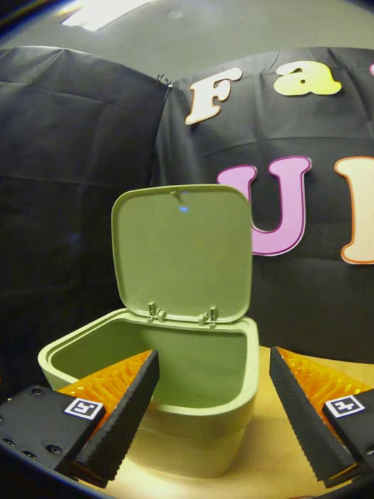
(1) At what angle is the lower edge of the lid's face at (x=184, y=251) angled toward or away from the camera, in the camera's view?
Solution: Away by 9°
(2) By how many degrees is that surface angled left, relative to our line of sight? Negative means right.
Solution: 17
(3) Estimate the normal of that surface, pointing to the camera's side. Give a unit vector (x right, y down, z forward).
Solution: [-0.27, 0.14, -0.95]
